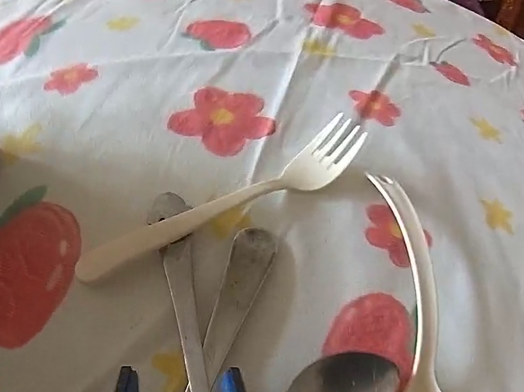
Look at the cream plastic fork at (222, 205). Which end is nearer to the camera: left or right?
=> the left end
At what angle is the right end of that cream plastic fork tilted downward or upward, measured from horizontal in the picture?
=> upward by 24 degrees
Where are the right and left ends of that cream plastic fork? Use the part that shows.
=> (371, 143) and (74, 274)
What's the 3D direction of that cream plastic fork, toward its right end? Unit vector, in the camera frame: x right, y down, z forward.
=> (0.83, -0.37, 0.41)
